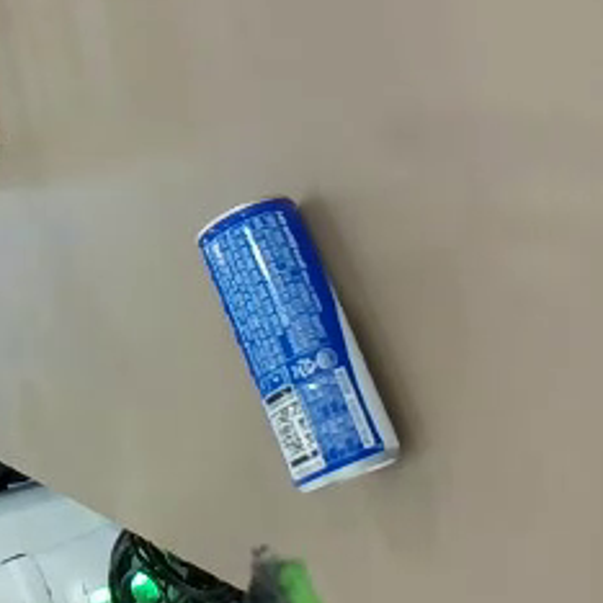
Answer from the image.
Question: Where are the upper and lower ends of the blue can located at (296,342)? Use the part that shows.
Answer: (240,206) and (347,480)

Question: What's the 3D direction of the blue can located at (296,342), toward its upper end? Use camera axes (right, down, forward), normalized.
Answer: x=-0.37, y=-0.90, z=0.23

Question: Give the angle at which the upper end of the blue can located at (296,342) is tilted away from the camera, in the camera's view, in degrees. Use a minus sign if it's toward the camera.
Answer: 11

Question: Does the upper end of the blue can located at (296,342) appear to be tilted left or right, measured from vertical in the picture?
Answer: left

